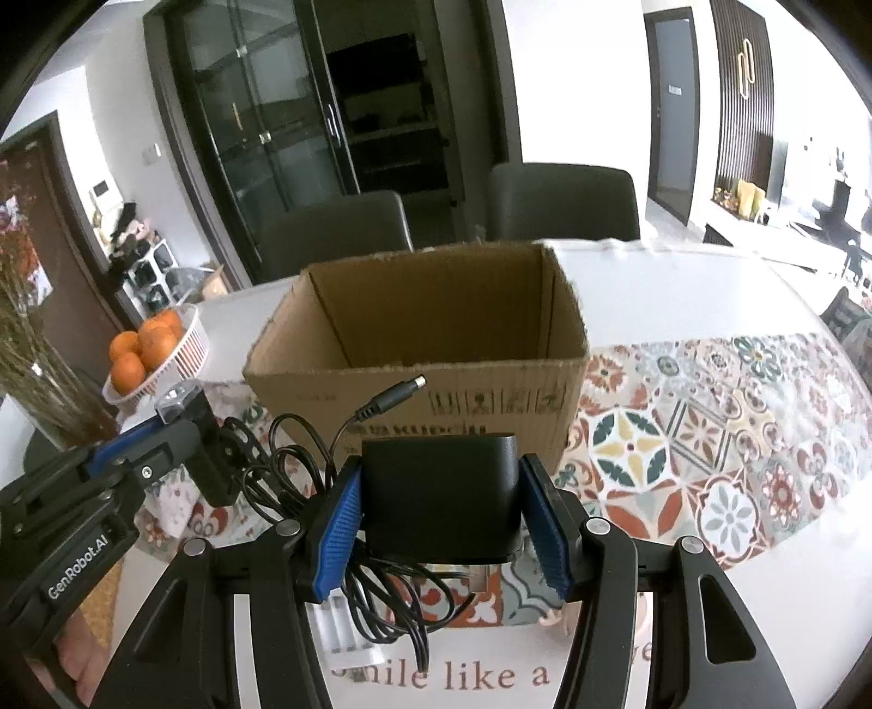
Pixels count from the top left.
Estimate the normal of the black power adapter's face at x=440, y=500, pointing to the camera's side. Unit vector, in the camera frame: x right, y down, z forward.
[-0.15, -0.25, -0.96]

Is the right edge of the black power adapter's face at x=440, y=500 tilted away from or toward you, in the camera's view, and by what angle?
toward me by 8°

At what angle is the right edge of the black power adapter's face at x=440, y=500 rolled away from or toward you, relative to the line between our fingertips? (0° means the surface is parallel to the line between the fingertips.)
toward me by 8°

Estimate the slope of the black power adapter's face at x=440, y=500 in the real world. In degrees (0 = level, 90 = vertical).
31°

